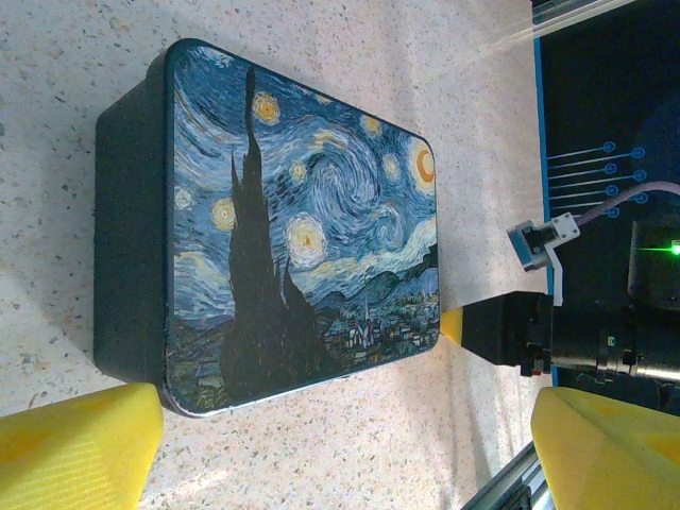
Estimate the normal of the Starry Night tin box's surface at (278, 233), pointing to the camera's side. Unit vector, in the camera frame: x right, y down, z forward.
(0.74, -0.05, -0.67)

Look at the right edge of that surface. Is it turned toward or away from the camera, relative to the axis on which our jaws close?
Away from the camera.

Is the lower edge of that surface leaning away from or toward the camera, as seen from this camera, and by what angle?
6° toward the camera.

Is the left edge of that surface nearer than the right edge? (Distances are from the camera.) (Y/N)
Y

